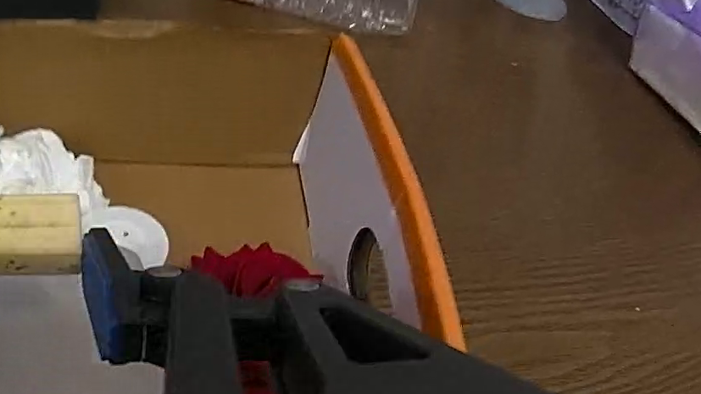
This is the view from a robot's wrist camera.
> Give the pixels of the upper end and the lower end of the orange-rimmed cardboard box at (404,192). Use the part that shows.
(340,33) and (451,356)
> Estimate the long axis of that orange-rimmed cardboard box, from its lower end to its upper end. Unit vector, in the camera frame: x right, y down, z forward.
[-0.21, -0.71, 0.68]
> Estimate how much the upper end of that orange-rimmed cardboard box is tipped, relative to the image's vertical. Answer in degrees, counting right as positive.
-19
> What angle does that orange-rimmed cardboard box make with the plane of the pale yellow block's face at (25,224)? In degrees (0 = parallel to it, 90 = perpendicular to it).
2°
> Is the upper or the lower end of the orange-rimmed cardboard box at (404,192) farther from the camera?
upper
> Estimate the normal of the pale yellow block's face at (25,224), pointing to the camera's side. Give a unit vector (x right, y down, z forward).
[0.29, -0.68, -0.67]
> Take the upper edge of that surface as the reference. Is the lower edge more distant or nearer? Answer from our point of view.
nearer
